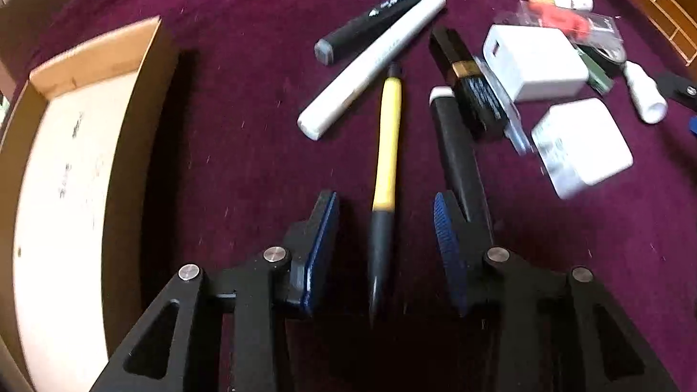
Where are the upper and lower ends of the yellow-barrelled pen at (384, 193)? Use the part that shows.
(394, 63) and (374, 322)
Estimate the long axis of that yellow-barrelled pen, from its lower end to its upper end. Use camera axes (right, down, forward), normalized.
(0.12, -0.95, 0.27)
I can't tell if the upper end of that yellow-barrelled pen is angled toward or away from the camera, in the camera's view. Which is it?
Away from the camera.
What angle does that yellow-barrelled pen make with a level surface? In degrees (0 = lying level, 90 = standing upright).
2 degrees.
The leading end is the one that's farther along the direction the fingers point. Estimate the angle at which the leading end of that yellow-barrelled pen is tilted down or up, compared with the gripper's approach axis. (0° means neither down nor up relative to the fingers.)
44 degrees up.
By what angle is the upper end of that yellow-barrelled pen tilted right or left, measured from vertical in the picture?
4 degrees right.
